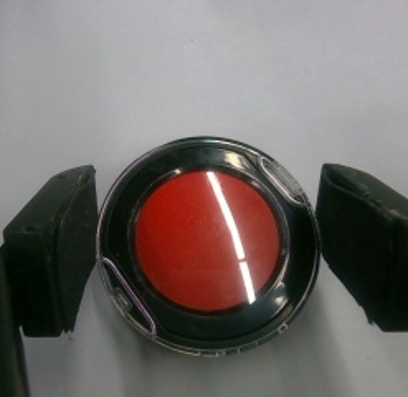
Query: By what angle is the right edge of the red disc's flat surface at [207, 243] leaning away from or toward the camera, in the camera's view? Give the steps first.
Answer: Normal (right, down, forward): [0.03, -0.33, -0.94]
Result: 2° away from the camera.
